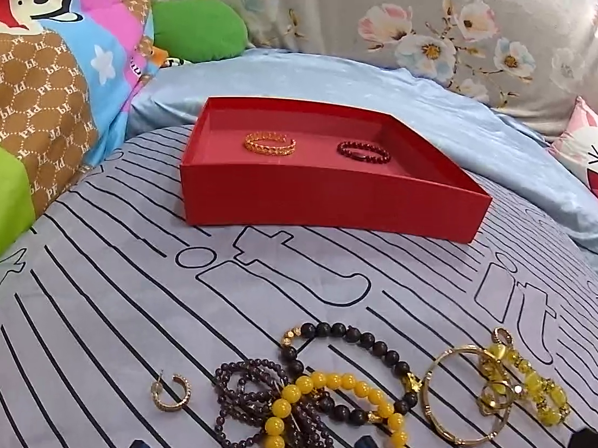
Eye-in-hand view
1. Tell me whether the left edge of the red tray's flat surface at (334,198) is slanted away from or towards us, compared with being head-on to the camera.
Towards
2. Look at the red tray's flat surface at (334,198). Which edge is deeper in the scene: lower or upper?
Lower
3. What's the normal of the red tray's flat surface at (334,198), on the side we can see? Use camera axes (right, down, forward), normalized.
x=0.14, y=0.58, z=-0.80
